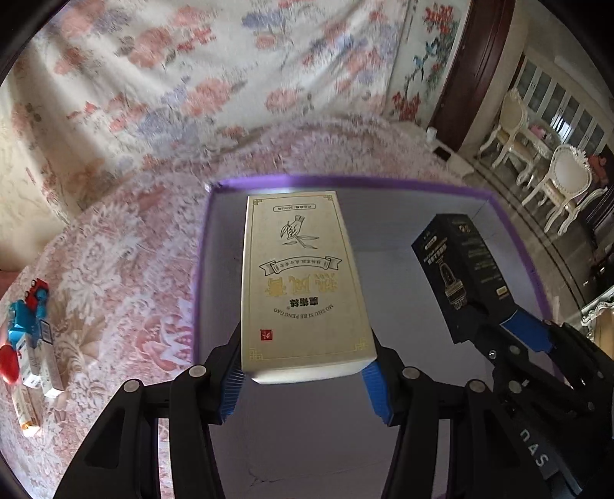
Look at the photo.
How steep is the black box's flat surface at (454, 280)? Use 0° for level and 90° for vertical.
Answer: 80°
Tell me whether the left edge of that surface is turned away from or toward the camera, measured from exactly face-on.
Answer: Away
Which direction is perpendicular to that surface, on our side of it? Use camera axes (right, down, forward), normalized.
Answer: [-0.94, 0.05, -0.33]
